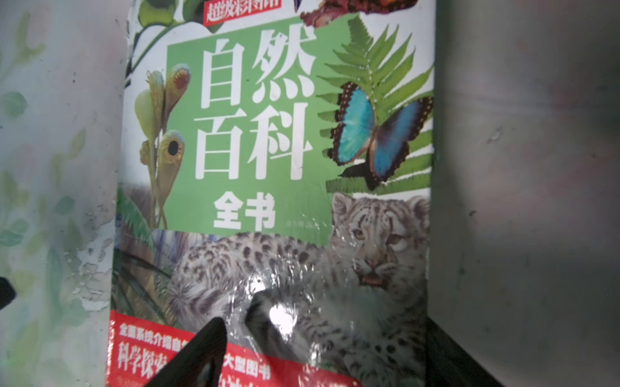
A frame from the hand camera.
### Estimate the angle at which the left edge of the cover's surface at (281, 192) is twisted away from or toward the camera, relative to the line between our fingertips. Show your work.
Normal (right, down, forward): x=-0.31, y=-0.10, z=-0.95
Line between the fingertips: x=1.00, y=0.00, z=-0.01
Result: away from the camera by 17°

